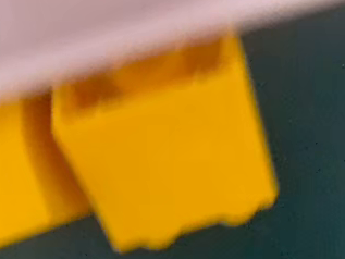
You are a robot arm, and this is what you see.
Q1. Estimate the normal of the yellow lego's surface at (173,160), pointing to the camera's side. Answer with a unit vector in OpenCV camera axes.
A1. (0.09, 0.56, -0.83)

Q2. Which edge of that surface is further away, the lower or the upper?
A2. lower

